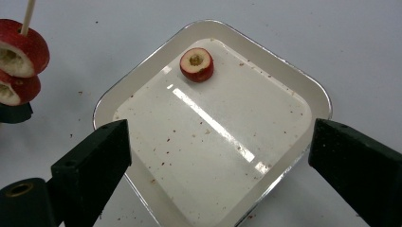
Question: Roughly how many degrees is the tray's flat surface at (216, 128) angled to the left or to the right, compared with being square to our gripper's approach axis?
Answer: 14° to the left.

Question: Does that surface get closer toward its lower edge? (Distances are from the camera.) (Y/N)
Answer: Y

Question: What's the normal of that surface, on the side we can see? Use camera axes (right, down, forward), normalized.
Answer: [-0.18, -0.39, -0.90]

